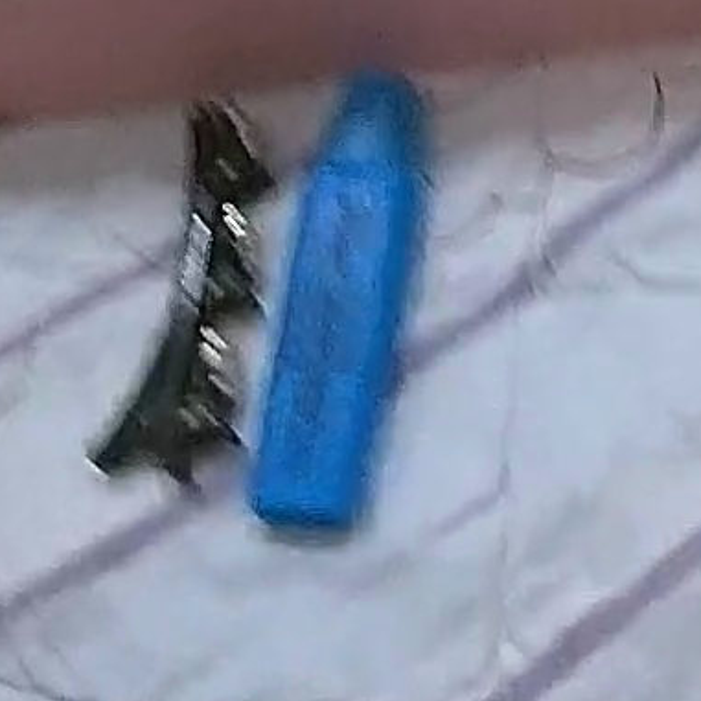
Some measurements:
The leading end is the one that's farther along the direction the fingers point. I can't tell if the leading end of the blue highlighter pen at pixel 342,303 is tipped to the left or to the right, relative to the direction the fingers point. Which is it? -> Right
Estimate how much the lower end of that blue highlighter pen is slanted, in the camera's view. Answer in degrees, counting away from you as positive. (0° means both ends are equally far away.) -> -27
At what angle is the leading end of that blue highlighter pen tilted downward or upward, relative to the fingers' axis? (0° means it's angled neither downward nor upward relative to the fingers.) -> Up by 34 degrees
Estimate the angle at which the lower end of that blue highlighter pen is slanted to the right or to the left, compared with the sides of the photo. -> Left by 10 degrees
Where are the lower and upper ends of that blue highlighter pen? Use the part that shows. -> 301,532 and 384,73
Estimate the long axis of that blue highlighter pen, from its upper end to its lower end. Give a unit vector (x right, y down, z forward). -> (-0.16, 0.91, -0.40)
